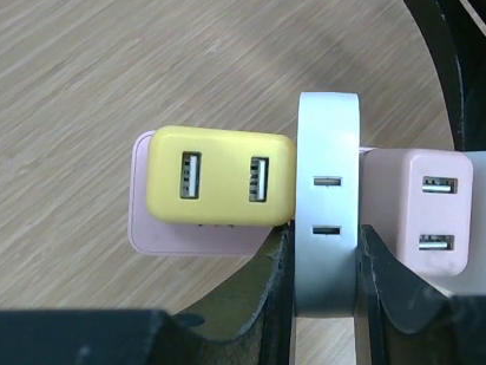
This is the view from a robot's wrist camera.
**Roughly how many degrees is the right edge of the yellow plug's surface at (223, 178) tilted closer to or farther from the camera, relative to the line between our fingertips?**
9° farther

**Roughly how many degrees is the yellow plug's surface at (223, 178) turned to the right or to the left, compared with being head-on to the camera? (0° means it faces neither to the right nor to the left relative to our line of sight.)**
4° left

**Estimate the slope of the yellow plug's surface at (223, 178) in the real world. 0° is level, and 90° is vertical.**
16°

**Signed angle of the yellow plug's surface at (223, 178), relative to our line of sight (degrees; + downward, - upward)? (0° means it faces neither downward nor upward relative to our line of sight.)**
-2

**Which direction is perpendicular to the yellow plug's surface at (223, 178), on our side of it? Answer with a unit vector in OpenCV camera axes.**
[-0.03, -0.03, -1.00]

